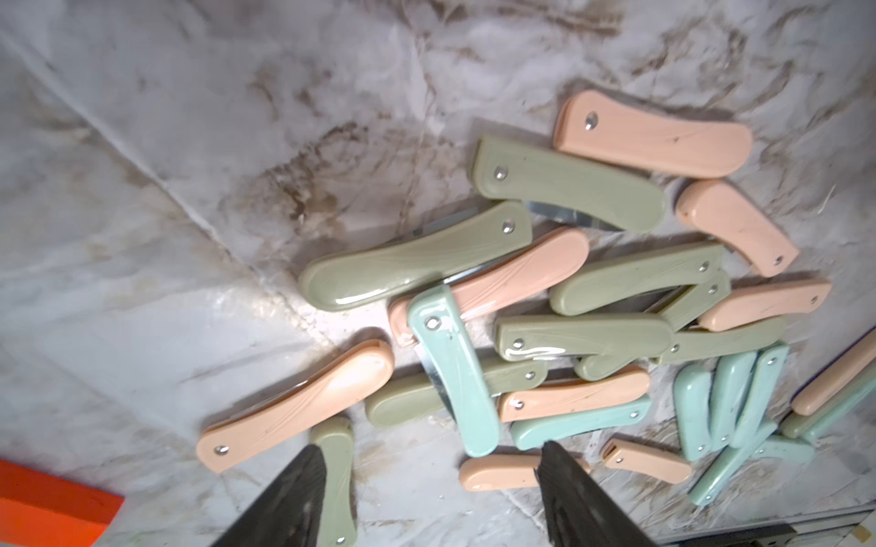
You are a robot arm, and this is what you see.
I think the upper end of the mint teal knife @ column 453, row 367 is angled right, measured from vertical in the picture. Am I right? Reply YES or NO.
NO
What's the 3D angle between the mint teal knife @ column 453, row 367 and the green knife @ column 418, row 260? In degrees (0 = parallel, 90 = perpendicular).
83 deg
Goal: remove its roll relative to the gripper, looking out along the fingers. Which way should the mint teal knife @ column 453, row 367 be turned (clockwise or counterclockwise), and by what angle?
Turn it 20 deg clockwise
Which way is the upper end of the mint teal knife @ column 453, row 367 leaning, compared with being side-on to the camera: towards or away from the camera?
Towards
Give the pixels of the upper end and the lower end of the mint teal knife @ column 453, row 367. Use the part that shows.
column 422, row 292 and column 489, row 453
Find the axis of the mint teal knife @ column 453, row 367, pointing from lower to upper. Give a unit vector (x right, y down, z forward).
[-0.34, -0.84, -0.41]
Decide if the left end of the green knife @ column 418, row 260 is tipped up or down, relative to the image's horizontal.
Down
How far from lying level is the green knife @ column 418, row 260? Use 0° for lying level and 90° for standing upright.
1 deg
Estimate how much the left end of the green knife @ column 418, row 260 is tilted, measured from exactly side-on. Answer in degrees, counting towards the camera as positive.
7
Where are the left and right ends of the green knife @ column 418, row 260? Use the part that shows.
column 303, row 300 and column 531, row 222
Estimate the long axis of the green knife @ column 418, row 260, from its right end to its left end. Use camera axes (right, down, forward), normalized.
[-0.94, 0.31, -0.15]
